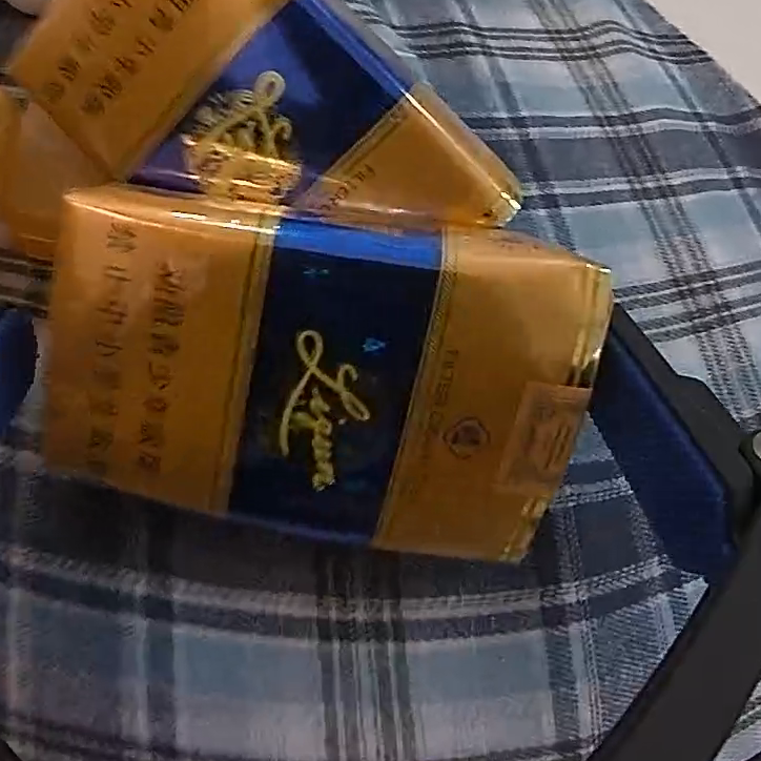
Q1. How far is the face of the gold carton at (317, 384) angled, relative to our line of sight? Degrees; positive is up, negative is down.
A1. -22

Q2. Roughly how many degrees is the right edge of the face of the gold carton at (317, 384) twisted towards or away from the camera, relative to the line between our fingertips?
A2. Towards by 6 degrees.

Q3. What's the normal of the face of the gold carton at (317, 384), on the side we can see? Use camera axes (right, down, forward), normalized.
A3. x=0.02, y=0.36, z=-0.93

